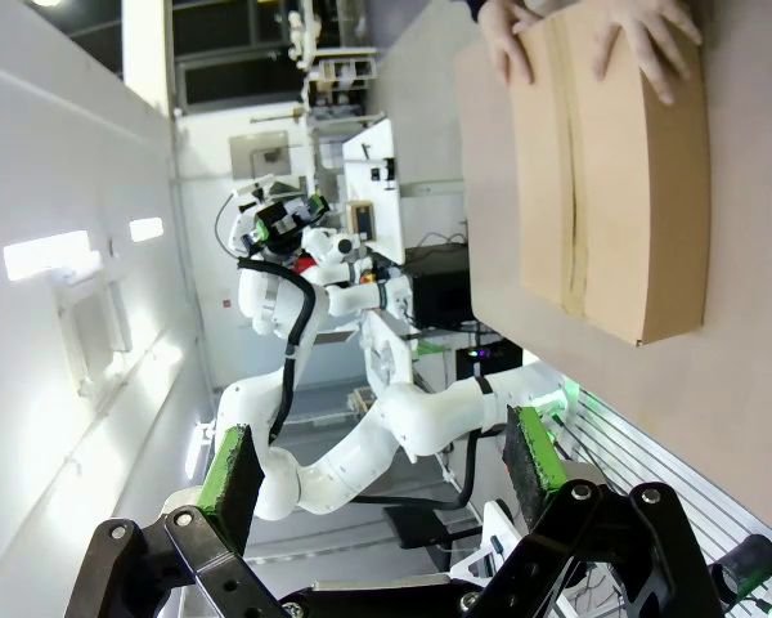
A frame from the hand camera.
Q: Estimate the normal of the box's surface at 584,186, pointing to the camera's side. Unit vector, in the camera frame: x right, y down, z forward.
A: [-0.97, 0.14, -0.20]
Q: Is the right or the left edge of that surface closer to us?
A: right
